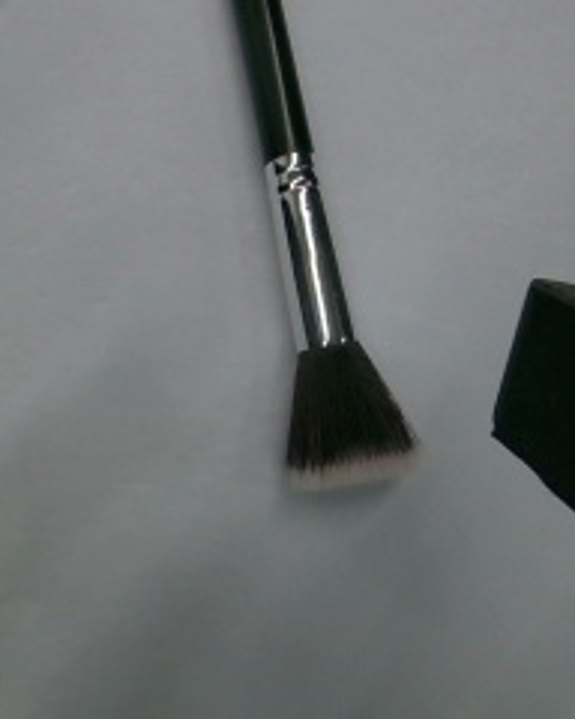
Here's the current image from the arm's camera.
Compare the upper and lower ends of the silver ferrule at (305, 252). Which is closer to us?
lower

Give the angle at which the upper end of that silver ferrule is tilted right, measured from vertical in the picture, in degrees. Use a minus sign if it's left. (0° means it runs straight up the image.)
-12

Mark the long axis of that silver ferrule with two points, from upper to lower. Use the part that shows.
(284, 155) and (326, 346)

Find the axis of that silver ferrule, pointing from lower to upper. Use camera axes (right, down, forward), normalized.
x=-0.19, y=-0.96, z=0.18

